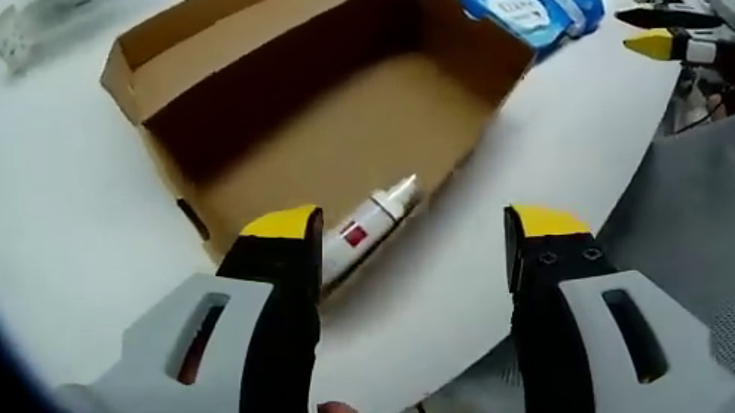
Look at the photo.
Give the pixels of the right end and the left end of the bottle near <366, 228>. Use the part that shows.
<417, 178> and <314, 276>
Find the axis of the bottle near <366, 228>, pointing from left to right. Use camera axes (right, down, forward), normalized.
x=0.69, y=-0.66, z=0.30
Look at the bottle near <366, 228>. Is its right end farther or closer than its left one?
Farther
